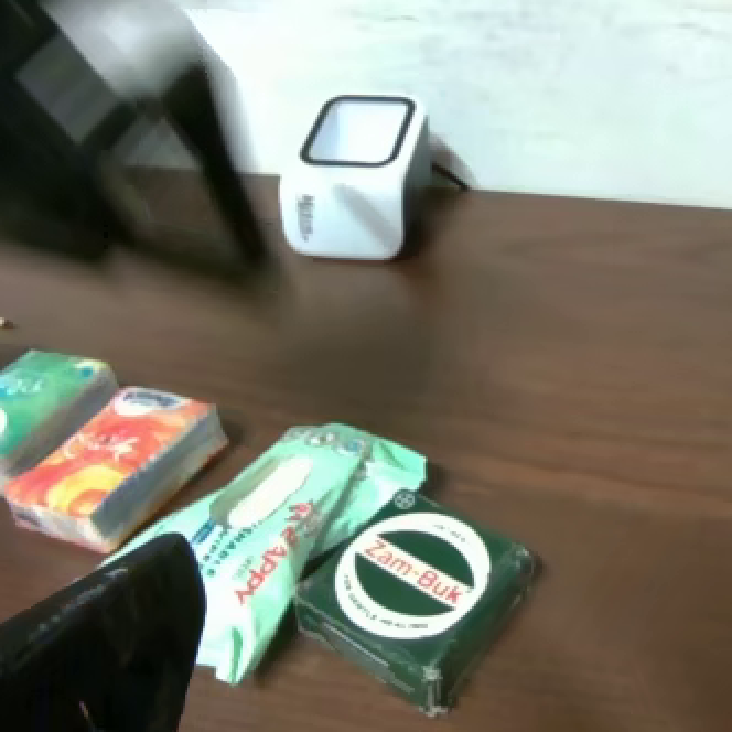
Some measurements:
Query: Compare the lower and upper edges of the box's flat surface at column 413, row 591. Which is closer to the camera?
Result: Lower.
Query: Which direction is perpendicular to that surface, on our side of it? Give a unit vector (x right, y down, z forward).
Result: (-0.11, -0.81, -0.58)
